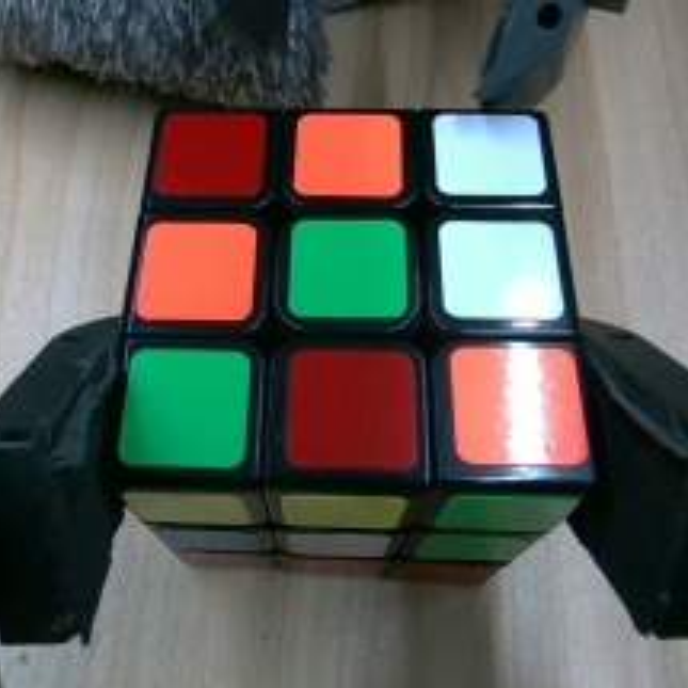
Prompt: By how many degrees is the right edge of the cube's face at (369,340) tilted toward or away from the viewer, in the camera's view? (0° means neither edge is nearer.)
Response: 4° away from the viewer

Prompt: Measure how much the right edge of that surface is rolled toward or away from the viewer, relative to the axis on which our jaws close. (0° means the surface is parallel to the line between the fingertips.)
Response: 2° toward the viewer

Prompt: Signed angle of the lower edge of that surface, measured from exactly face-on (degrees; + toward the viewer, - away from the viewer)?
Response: 27

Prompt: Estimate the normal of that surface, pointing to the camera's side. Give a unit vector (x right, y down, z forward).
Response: (0.03, -0.44, -0.90)

